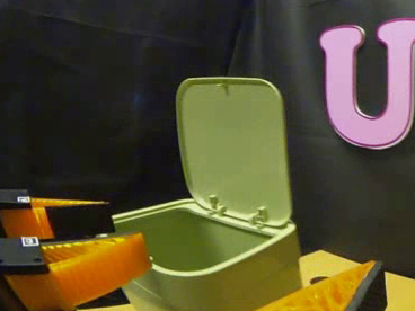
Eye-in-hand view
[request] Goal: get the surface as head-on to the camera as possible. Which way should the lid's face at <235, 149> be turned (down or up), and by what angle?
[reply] Turn it up by 15°
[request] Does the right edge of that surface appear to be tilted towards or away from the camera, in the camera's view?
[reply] Towards
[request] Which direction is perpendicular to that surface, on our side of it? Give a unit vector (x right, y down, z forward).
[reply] x=-0.73, y=0.20, z=-0.66
